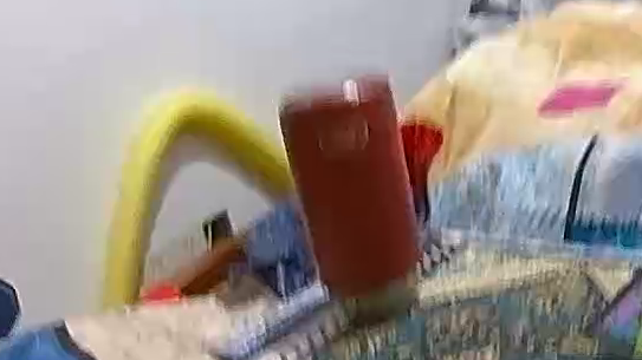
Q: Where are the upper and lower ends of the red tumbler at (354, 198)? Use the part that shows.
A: (334, 81) and (378, 314)
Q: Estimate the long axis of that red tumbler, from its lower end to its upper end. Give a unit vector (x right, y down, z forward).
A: x=-0.21, y=-0.94, z=-0.26
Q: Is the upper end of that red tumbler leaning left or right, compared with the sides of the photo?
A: left
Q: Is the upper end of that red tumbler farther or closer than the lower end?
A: closer
